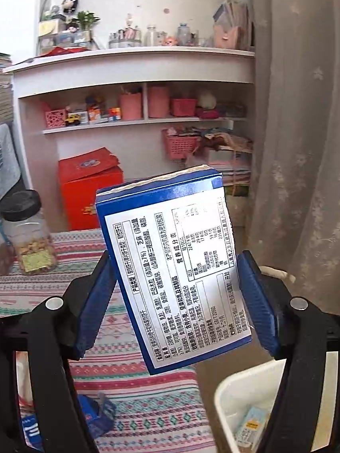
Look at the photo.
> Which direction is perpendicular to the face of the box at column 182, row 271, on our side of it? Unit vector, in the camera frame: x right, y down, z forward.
(0.20, 0.11, -0.97)
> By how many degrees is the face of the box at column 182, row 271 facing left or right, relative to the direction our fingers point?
Right by 14 deg.
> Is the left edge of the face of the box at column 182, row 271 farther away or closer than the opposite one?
Closer.
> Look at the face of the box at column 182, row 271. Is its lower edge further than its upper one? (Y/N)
Y
